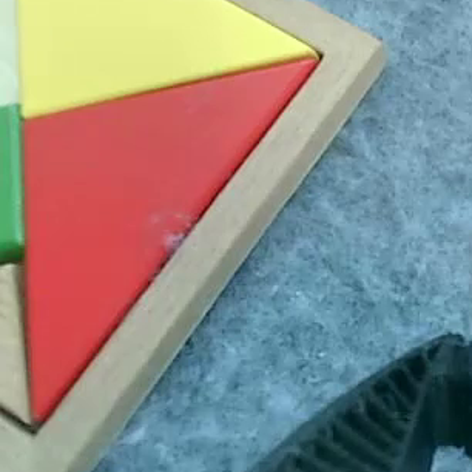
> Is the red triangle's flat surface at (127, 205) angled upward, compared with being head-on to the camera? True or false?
True.
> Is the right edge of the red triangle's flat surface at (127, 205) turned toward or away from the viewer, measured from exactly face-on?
Toward the viewer.
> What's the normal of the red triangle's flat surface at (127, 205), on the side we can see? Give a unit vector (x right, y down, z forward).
(-0.36, -0.27, -0.89)
